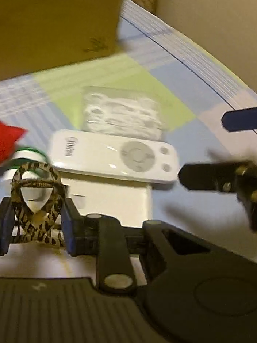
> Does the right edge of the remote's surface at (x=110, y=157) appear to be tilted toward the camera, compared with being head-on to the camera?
no
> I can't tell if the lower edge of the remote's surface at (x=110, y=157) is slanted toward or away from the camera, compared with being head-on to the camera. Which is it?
toward
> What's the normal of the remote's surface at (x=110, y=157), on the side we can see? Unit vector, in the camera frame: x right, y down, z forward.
[0.27, -0.48, -0.84]
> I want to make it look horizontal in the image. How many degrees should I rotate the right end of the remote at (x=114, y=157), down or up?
turn it up by 8 degrees
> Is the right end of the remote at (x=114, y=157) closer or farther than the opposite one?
farther
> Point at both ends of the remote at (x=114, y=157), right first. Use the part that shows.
(x=179, y=166) and (x=49, y=148)
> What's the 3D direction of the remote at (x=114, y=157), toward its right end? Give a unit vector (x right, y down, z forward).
[0.96, 0.13, 0.24]
